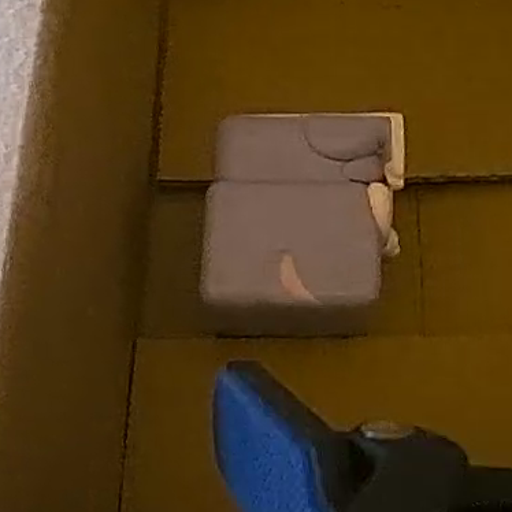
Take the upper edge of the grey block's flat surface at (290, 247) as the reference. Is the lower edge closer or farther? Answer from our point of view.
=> Closer.
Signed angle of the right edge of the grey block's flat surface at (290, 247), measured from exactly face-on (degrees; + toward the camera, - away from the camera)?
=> 3
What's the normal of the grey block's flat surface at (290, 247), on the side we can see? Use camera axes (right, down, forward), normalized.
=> [-0.09, -0.29, -0.95]
